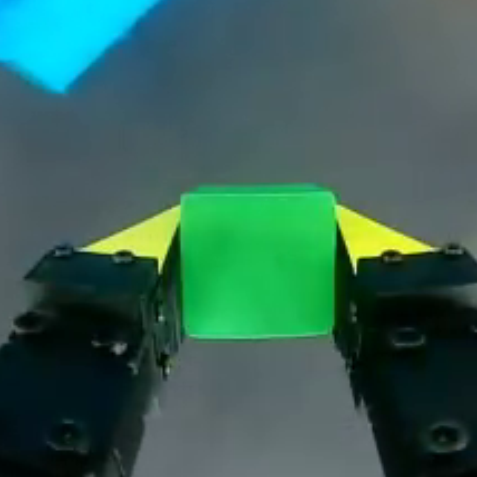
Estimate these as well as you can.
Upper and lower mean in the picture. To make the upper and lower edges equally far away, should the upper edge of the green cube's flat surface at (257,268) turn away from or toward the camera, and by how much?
turn it away from the camera by 7 degrees
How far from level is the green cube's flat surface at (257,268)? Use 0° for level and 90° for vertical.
1 degree
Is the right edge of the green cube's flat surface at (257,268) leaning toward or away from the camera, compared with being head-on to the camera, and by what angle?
0 degrees
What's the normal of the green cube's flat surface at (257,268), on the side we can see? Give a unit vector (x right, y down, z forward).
[-0.04, 0.06, -1.00]
